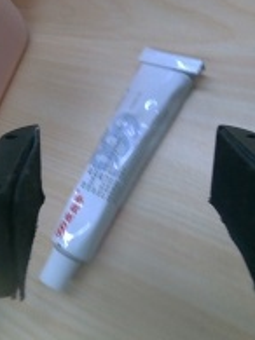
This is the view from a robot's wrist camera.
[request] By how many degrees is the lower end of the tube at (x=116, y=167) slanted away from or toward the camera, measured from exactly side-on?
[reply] Toward by 8 degrees
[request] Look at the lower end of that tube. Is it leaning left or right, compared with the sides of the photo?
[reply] Left
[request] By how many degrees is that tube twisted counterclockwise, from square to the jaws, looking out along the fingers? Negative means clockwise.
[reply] -32
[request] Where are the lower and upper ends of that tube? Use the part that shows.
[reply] (x=51, y=288) and (x=180, y=49)
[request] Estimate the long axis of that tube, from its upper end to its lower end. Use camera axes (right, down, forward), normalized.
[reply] (-0.47, 0.87, -0.13)
